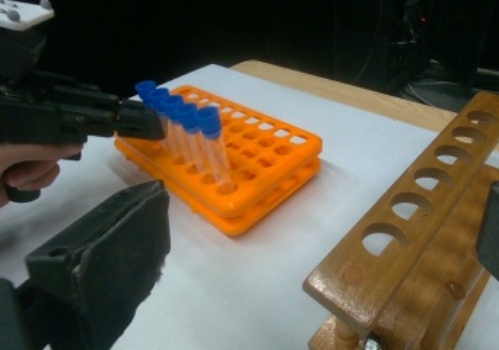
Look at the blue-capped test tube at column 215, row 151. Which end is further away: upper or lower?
lower
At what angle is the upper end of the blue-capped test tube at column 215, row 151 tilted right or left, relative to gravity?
2 degrees right
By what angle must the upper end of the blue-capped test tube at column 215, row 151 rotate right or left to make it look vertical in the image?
turn it 13 degrees right
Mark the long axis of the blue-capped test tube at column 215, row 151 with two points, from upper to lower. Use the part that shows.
column 205, row 107 and column 225, row 194
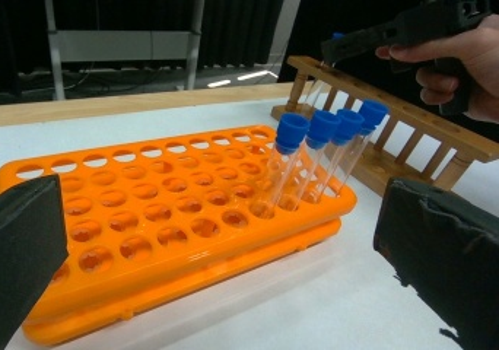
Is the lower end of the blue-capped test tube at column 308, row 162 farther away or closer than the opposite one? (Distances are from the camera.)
farther away
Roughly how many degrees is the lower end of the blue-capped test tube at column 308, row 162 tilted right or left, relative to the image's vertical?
22 degrees left
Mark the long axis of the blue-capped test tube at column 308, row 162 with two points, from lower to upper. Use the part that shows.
column 289, row 210 and column 328, row 111
